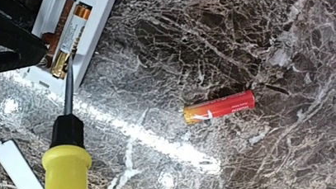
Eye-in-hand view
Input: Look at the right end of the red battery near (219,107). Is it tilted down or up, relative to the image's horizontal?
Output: Up
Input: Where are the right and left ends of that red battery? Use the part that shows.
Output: (254,97) and (184,116)
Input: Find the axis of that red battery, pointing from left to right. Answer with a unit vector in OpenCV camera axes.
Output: (0.97, -0.25, -0.08)
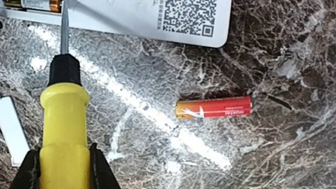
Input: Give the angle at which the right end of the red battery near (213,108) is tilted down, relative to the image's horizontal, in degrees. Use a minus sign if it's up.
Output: -3
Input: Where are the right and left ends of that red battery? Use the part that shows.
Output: (251,105) and (176,110)
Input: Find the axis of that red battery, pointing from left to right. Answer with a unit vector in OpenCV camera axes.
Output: (0.99, -0.02, -0.17)
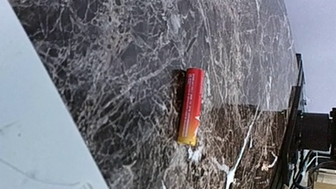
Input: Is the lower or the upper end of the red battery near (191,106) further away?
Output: Upper
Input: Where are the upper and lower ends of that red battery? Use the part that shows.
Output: (196,68) and (185,144)
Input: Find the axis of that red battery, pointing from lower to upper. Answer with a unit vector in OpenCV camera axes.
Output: (0.16, -0.94, 0.29)
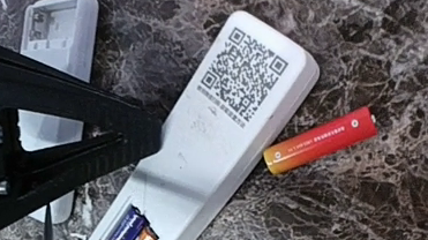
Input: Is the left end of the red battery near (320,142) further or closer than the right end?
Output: Further
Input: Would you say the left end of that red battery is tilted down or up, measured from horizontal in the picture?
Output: Down
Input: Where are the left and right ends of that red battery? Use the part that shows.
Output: (266,163) and (374,119)
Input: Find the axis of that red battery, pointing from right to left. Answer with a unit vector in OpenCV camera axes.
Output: (-0.83, 0.42, 0.35)
